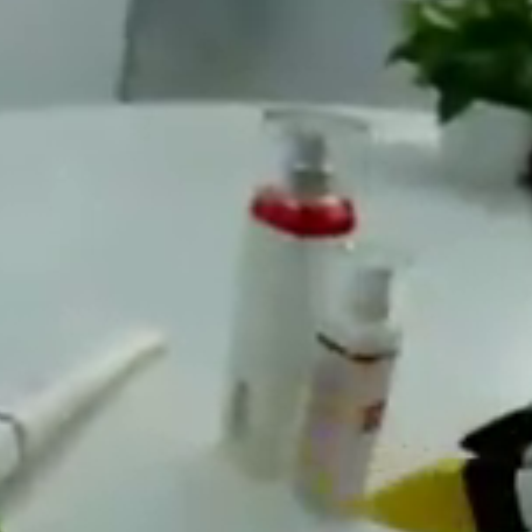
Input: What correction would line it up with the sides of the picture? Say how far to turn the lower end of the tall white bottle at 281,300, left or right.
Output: turn it 11° right
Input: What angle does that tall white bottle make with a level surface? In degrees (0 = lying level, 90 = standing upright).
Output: 86°
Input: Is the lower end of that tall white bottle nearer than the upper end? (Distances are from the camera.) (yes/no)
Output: no
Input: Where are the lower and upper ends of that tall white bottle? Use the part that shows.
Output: 248,475 and 316,125
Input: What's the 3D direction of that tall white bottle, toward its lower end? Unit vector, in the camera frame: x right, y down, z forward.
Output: [-0.17, 0.94, 0.28]
